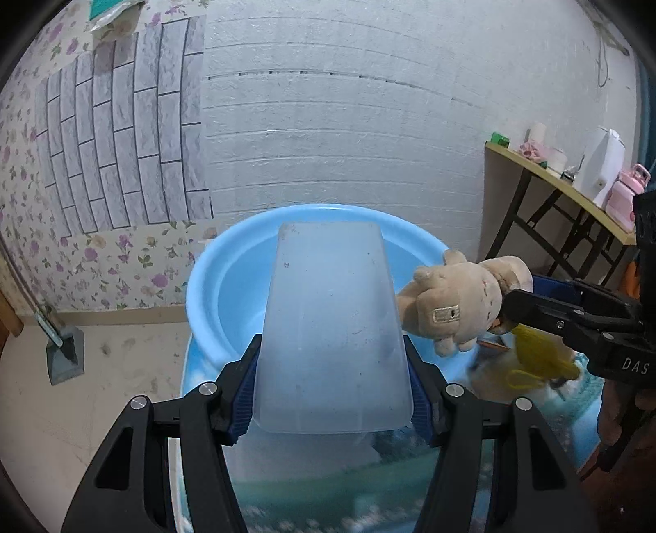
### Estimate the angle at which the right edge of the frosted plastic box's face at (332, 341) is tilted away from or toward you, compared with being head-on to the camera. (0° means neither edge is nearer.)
Away from me by 2 deg.

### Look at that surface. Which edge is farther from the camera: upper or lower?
The upper edge.

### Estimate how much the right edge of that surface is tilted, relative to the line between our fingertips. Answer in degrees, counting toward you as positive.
0

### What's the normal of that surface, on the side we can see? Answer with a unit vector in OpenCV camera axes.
(0.02, -0.66, -0.75)

